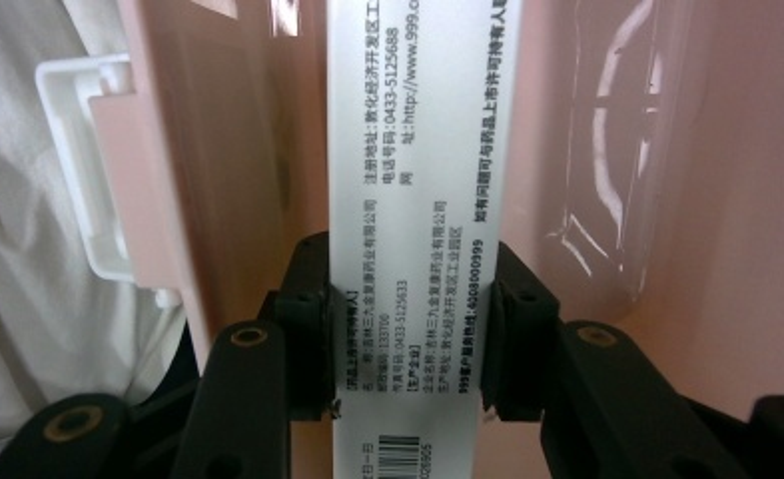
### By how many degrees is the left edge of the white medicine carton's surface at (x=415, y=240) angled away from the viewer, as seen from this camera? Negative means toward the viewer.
-6

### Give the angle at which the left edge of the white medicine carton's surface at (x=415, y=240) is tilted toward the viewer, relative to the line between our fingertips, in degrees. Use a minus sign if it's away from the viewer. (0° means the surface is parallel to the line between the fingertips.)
-1

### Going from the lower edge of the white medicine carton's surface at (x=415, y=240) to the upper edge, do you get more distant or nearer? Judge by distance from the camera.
nearer

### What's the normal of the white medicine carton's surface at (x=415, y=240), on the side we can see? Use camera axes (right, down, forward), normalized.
[0.05, 0.29, -0.96]

